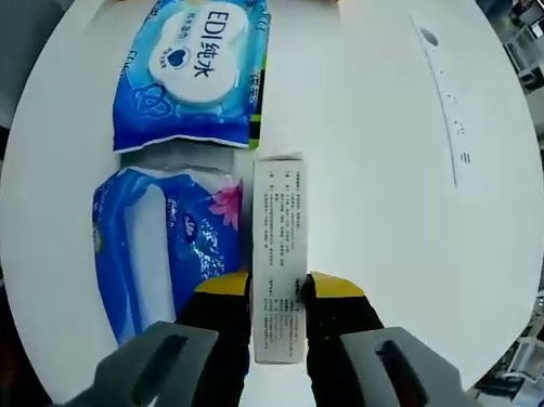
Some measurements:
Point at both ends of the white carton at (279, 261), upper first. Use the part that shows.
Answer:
(281, 156) and (277, 364)
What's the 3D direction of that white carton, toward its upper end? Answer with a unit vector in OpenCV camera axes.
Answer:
x=0.02, y=-0.99, z=0.15
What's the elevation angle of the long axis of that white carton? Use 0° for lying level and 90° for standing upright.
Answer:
6°.
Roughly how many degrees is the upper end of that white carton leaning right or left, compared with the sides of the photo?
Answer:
Right by 1°.
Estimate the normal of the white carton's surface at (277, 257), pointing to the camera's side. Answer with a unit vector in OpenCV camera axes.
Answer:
x=-0.01, y=-0.15, z=-0.99
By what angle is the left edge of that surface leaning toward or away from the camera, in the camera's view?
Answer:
Toward the camera by 1°.
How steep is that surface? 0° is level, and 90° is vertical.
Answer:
12°.
